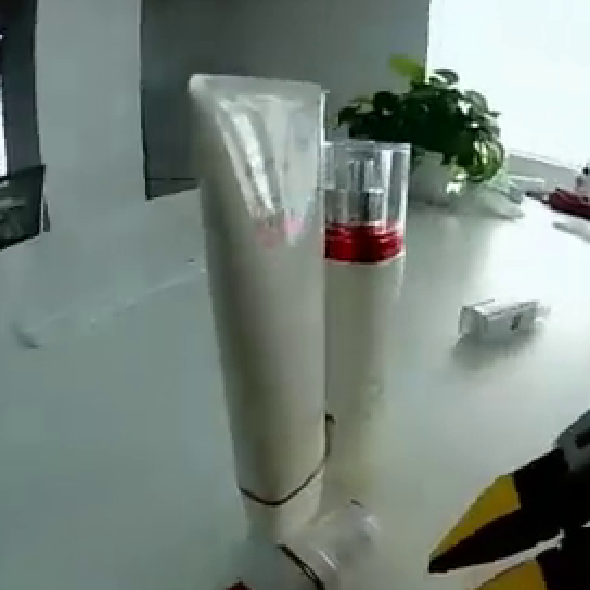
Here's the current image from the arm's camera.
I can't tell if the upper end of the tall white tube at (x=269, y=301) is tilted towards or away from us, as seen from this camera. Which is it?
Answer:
Towards
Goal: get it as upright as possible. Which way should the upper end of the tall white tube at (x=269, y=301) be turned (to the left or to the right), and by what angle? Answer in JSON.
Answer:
{"turn": "right", "degrees": 2}
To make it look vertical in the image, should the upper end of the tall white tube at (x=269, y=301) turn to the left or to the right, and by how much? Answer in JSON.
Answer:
{"turn": "right", "degrees": 5}
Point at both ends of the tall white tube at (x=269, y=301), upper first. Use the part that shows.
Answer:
(x=255, y=70) and (x=292, y=535)
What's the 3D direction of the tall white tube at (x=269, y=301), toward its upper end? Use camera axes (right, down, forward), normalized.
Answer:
[-0.05, -0.94, -0.35]
